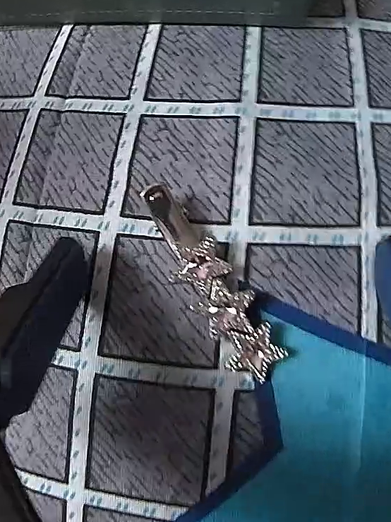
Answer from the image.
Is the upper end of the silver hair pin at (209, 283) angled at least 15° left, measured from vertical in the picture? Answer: yes
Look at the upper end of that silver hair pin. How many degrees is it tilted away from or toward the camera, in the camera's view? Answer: away by 10°
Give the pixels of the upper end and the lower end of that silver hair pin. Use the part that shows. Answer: (152, 184) and (269, 379)
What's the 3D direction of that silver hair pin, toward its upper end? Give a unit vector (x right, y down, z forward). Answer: (-0.49, -0.84, 0.22)
